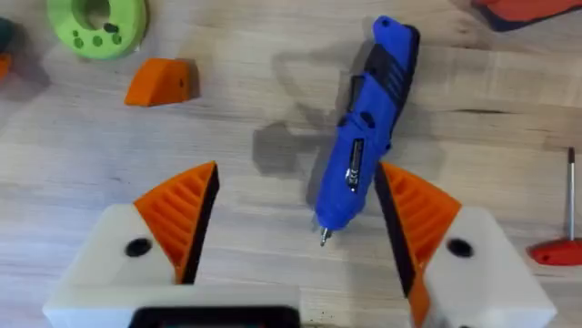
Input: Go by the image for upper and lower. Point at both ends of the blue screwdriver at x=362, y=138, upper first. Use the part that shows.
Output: x=406, y=21 and x=322, y=246
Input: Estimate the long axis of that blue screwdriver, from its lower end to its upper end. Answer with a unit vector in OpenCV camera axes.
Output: [0.31, -0.93, -0.20]
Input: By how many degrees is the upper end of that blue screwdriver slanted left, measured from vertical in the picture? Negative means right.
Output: -20
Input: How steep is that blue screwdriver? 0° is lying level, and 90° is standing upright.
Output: 2°
